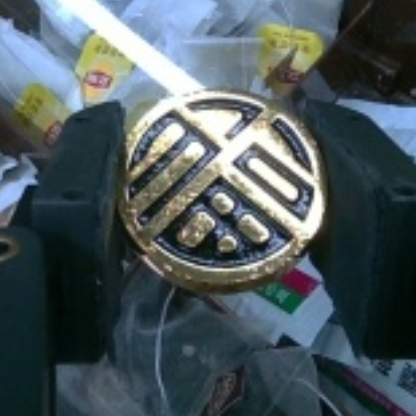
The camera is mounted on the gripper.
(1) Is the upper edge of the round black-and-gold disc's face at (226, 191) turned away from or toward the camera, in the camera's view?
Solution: away from the camera
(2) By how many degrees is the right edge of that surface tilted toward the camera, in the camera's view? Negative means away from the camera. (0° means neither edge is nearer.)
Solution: 0
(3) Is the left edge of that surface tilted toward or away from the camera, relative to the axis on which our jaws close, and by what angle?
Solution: away from the camera by 6°
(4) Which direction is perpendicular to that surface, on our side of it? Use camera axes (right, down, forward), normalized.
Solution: (-0.03, -0.32, -0.95)
